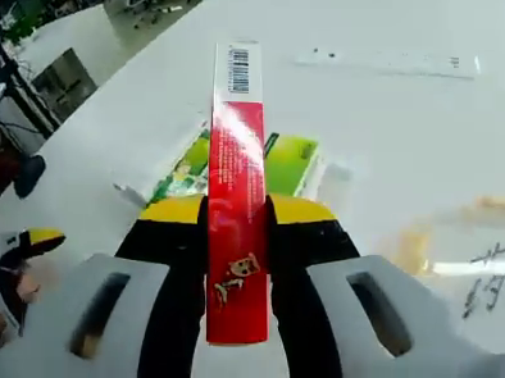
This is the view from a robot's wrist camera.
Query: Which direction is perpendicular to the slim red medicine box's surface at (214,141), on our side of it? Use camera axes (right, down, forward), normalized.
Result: [0.16, -0.15, -0.97]
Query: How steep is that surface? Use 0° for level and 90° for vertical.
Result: 33°
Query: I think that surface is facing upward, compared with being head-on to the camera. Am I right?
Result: yes
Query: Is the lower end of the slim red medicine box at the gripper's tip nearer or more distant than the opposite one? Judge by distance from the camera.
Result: nearer
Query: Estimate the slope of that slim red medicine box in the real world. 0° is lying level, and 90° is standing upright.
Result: 21°
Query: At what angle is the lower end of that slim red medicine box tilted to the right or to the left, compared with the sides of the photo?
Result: 0°
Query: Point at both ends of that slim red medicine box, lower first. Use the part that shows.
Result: (236,345) and (238,42)
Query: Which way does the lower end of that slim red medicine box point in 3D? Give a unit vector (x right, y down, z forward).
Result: [0.02, 0.99, -0.15]
